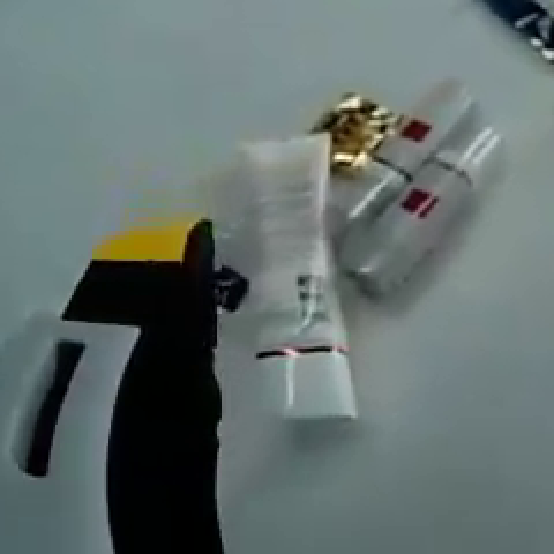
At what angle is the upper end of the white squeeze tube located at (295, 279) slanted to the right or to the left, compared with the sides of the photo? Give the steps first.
Ends: upper (289, 134); lower (314, 421)
Result: Left by 5 degrees
